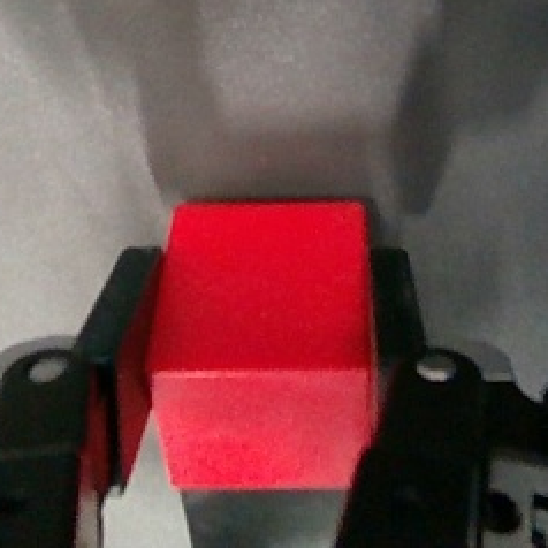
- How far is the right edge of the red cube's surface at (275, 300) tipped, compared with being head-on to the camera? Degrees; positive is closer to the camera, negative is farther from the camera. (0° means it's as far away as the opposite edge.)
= 0
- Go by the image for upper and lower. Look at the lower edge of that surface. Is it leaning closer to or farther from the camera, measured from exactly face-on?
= Closer
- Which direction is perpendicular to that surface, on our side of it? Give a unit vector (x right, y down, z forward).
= [0.00, -0.64, -0.77]
